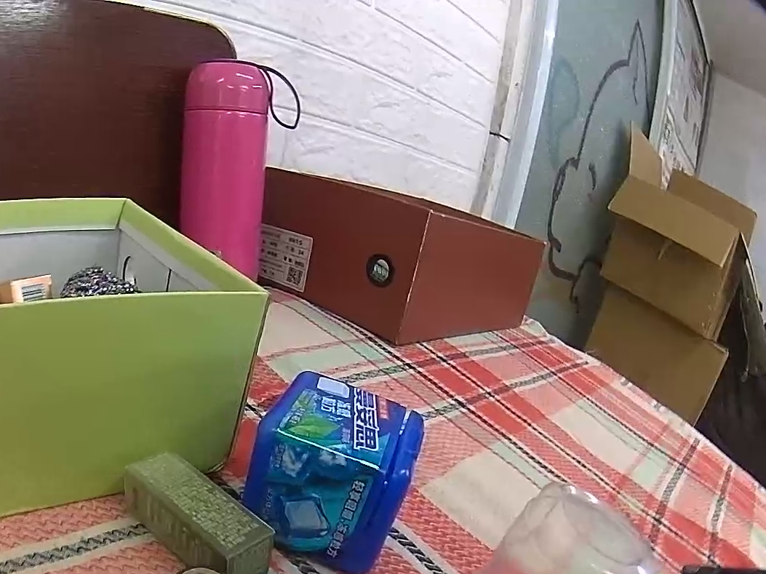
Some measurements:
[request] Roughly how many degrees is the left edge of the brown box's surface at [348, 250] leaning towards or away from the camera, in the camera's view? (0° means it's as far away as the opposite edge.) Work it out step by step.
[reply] Normal (right, down, forward): (-0.56, 0.03, -0.83)
Result: 38 degrees away
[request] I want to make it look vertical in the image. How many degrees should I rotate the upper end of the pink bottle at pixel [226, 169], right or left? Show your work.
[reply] Ends: upper [225, 61]; lower [227, 278]
Result: turn it 1 degree right
